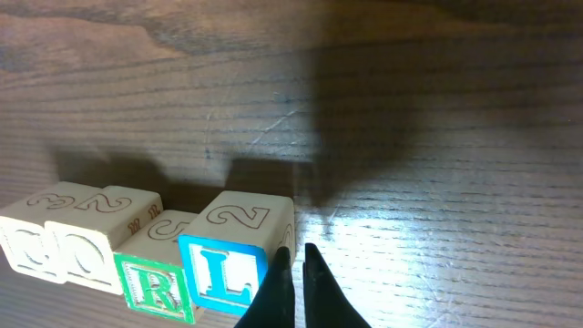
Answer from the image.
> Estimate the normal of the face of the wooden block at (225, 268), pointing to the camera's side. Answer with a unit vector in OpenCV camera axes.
[-0.21, 0.33, -0.92]
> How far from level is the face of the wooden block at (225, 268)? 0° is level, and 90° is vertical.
4°
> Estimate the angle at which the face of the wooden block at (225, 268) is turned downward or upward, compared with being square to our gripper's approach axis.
5° upward
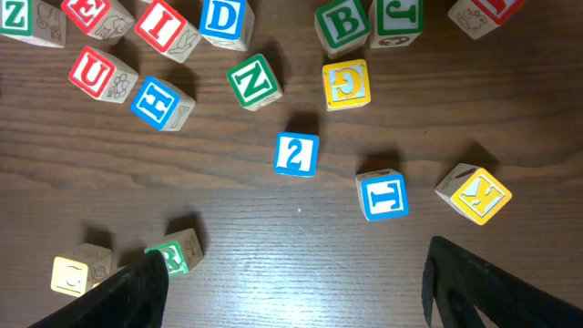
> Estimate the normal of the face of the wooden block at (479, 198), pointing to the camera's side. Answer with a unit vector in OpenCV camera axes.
[-0.10, 0.10, -0.99]
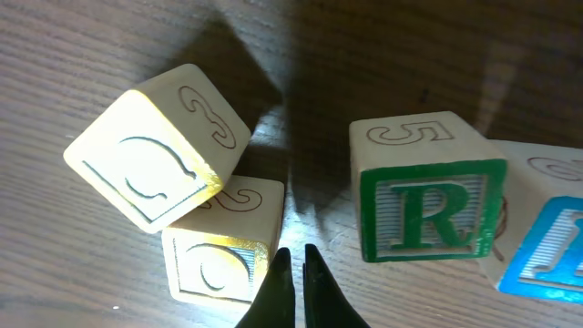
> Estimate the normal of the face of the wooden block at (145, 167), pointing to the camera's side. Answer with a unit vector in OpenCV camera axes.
[-0.09, 0.45, -0.89]
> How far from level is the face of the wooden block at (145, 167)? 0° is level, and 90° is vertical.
1°
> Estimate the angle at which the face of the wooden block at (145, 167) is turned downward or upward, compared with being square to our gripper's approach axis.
2° downward
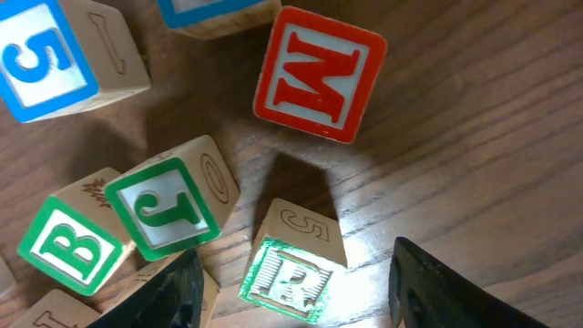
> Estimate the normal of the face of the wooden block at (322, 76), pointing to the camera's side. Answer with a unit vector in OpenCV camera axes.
[-0.04, 0.29, -0.96]
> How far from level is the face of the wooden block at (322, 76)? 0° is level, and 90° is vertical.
1°
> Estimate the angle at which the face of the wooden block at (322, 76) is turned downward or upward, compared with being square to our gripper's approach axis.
8° upward
